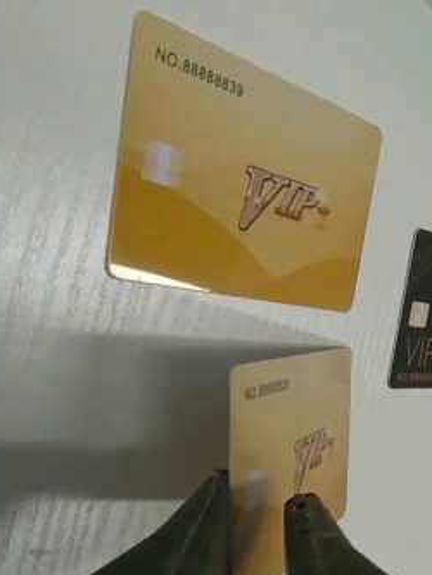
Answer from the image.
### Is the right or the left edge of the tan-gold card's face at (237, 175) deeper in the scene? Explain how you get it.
Normal (right, down, forward): x=0.64, y=0.10, z=-0.76
Result: right

